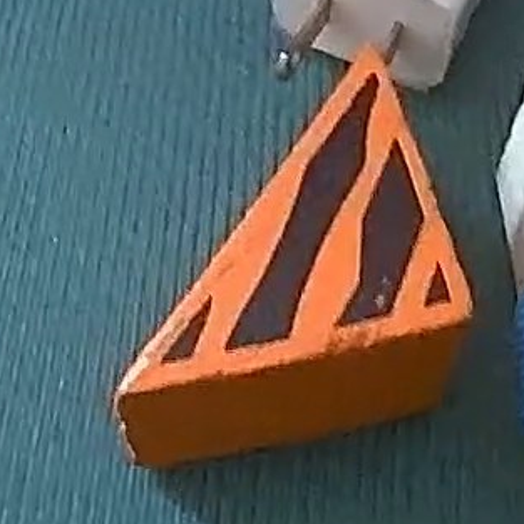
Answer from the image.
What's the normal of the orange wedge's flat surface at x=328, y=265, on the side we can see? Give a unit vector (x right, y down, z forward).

[-0.05, -0.56, -0.82]

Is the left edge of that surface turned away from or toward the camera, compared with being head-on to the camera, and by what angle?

0 degrees

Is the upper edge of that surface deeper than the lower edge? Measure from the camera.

yep

